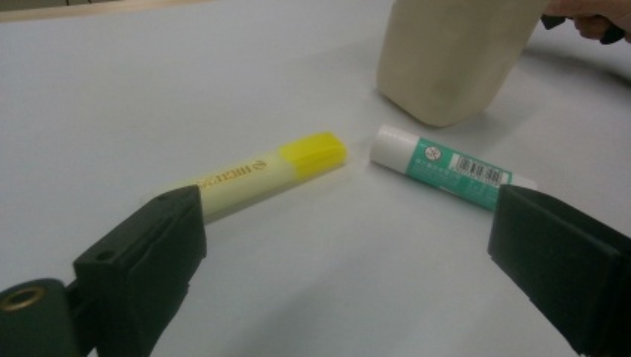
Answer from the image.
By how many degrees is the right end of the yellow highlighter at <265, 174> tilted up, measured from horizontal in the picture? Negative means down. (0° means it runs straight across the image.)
22
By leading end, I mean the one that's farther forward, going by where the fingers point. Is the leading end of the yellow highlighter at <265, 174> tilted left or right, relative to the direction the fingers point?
right
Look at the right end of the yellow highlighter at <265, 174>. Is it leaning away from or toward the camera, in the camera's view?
away
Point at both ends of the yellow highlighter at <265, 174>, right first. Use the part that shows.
<343, 143> and <182, 207>
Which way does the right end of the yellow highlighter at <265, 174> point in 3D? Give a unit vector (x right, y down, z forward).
[0.83, -0.36, 0.42]
